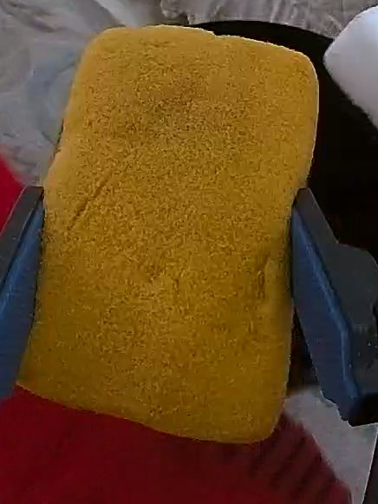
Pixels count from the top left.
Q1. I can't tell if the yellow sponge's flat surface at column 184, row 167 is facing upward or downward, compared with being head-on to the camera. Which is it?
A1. Up

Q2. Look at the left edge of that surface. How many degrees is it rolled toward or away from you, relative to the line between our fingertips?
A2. Toward by 1 deg

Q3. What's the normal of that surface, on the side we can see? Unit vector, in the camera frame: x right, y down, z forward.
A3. [0.07, -0.24, -0.97]

